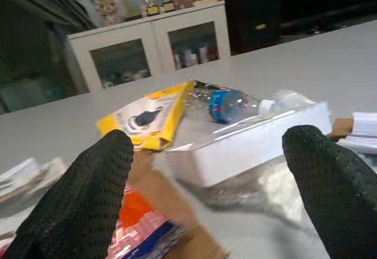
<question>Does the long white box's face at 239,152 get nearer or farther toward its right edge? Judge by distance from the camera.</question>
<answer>Farther</answer>
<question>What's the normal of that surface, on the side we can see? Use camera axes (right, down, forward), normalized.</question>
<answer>[0.30, -0.18, -0.94]</answer>
